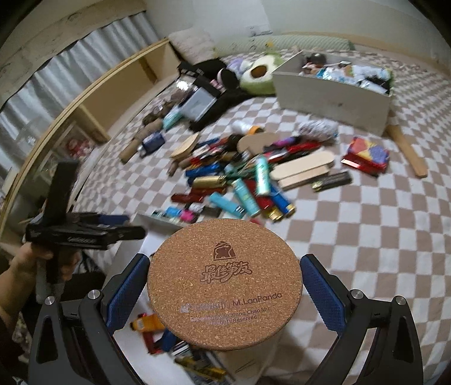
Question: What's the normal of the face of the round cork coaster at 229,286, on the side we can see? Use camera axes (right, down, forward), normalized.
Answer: (-0.01, -0.74, -0.67)

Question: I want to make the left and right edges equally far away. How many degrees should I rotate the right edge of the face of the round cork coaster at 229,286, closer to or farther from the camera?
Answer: 0°

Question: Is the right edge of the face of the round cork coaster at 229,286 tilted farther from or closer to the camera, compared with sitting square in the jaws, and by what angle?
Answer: Closer to the camera by 1°

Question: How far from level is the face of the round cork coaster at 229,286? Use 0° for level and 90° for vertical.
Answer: 21°

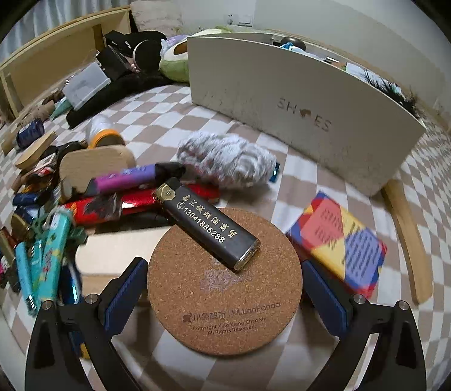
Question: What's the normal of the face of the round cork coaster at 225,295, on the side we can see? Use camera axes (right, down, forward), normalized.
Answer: (0.01, -0.62, -0.79)

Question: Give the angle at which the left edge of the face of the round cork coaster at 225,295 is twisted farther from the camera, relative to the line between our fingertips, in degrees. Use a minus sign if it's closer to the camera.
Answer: -1

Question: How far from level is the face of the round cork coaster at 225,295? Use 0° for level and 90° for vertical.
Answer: 1°

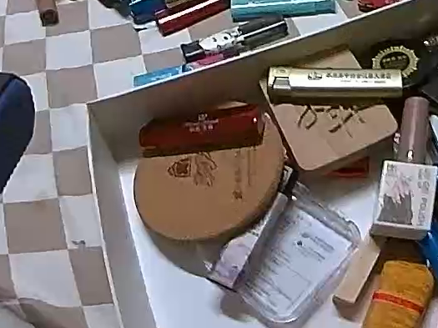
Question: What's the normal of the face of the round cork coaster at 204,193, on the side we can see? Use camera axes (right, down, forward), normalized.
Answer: (-0.44, -0.43, -0.79)

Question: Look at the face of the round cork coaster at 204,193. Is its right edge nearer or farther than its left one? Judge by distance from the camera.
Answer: Nearer

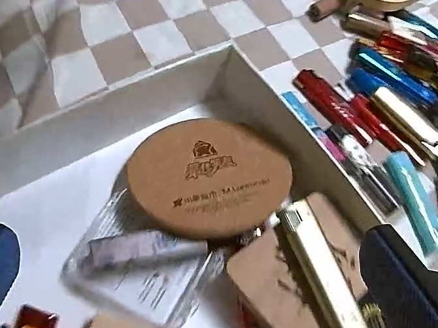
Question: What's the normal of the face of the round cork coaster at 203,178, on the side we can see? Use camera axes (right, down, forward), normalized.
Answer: (0.03, -0.71, -0.70)

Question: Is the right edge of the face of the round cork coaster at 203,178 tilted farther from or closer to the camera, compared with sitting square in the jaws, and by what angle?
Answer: Closer to the camera by 1°

